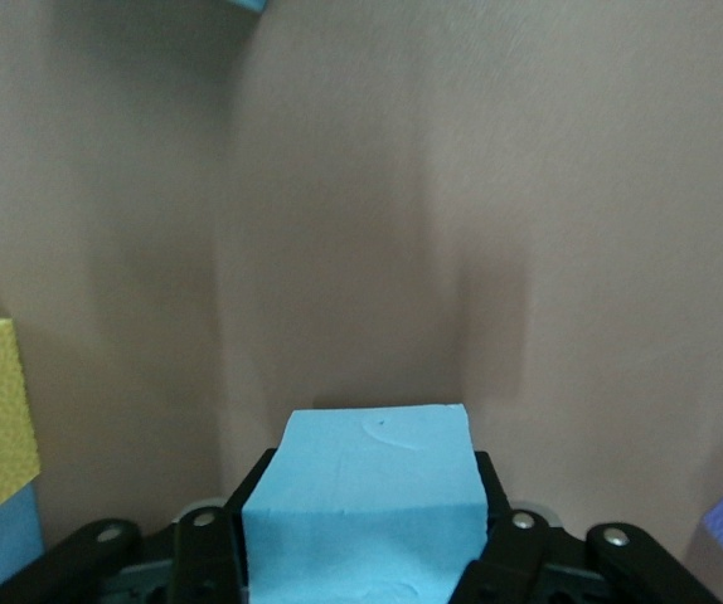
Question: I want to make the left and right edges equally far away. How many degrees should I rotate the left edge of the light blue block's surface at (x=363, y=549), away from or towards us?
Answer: turn it 2 degrees towards us

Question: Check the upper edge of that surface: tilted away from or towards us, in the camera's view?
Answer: towards us

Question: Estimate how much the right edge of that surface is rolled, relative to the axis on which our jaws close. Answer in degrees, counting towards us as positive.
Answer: -3

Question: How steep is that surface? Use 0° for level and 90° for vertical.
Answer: 6 degrees

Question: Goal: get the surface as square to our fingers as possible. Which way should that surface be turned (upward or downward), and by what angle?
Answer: turn it 4 degrees upward

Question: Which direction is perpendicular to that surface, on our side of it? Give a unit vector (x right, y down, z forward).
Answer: [-0.05, 0.14, -0.99]

